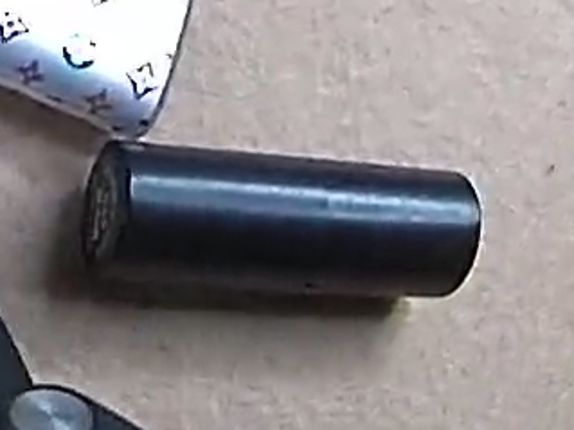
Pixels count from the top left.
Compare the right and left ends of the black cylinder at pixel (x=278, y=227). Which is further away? the right end
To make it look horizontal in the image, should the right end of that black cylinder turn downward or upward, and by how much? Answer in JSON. {"turn": "up", "degrees": 6}
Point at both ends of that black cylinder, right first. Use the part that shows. (x=480, y=244) and (x=73, y=205)
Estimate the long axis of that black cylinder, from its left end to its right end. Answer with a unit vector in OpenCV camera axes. [0.87, 0.11, 0.48]
